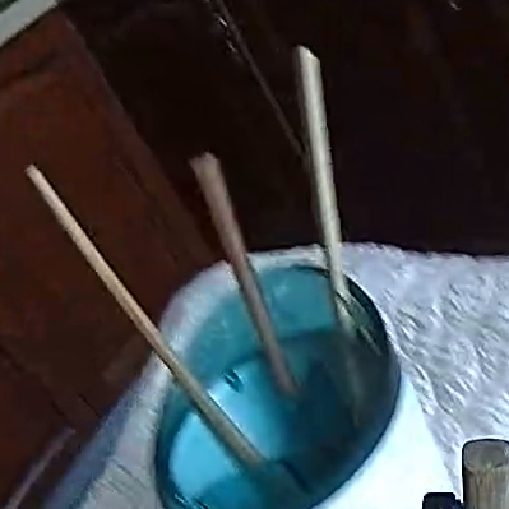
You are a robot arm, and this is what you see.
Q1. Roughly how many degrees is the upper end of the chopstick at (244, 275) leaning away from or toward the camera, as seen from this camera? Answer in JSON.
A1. {"direction": "toward", "degrees": 8}

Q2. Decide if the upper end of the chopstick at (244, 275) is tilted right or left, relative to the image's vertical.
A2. left

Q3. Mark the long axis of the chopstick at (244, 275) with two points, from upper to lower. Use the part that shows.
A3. (202, 153) and (290, 396)

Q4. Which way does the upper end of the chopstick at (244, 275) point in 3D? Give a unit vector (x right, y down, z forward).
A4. x=-0.34, y=-0.93, z=-0.11

